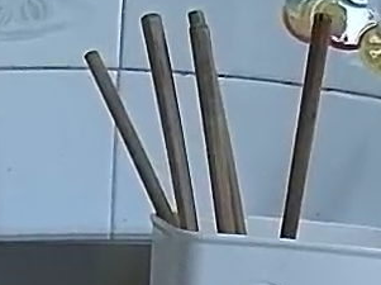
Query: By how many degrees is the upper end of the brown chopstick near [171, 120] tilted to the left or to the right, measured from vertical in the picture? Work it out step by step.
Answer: Ends: upper [151, 12]; lower [190, 230]
Result: to the left by 10 degrees
